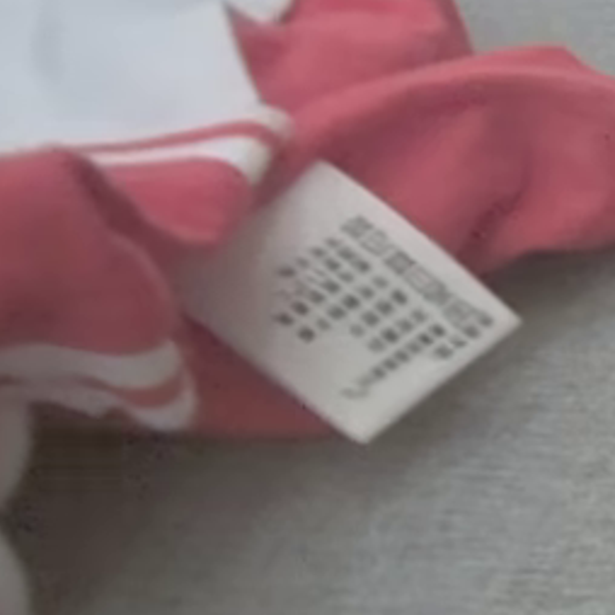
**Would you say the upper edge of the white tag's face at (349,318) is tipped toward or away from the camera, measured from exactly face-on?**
Away from the camera

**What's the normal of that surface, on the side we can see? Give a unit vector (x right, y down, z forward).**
(-0.16, -0.37, -0.92)

